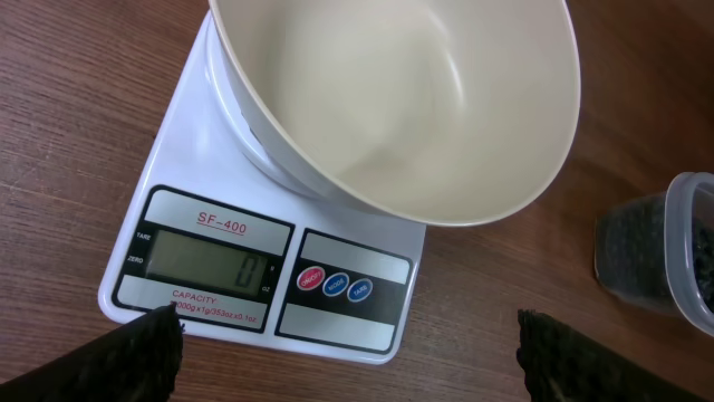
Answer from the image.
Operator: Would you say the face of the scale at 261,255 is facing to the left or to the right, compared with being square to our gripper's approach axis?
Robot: Right.
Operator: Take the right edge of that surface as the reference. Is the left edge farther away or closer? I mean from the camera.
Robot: Closer.
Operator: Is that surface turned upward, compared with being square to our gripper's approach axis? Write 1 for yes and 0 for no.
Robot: 1
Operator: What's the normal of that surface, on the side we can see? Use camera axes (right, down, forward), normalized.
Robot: (0.39, -0.06, -0.92)
